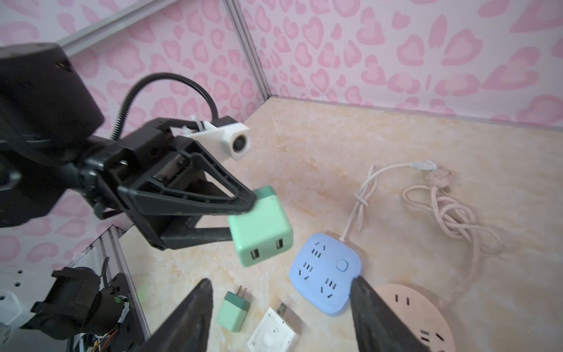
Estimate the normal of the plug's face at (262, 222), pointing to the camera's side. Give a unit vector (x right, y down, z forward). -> [-0.07, -0.64, -0.77]
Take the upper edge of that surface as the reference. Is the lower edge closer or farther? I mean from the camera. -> closer
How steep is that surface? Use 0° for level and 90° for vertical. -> 15 degrees
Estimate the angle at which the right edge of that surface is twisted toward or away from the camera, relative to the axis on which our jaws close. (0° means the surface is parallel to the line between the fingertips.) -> toward by 5 degrees
